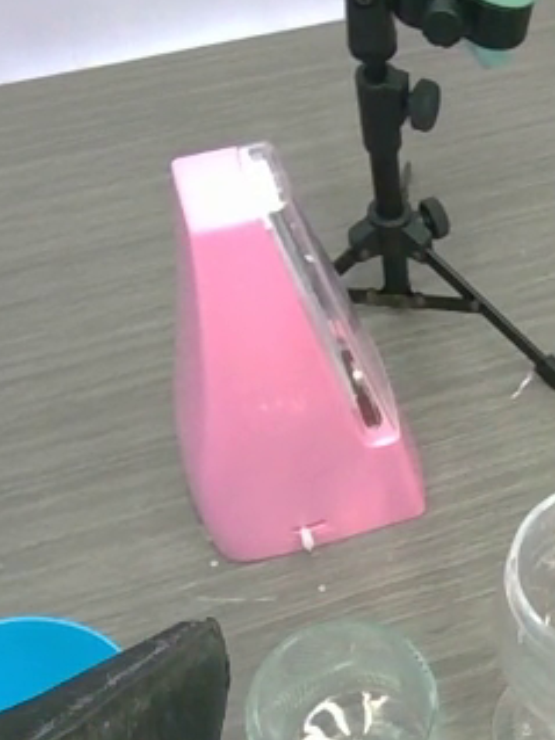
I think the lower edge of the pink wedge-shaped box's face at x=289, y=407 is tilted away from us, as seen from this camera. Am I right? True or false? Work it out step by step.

Normal (right, down, forward): (0.19, 0.67, -0.72)
Result: true

